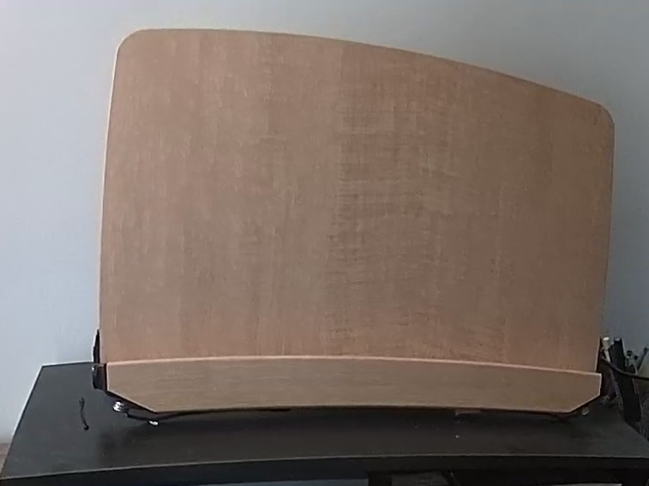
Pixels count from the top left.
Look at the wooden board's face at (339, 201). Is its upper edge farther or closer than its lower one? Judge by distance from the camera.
Farther
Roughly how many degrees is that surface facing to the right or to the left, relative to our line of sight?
16 degrees to the right
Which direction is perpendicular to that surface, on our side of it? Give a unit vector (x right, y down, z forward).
(0.25, -0.08, -0.97)
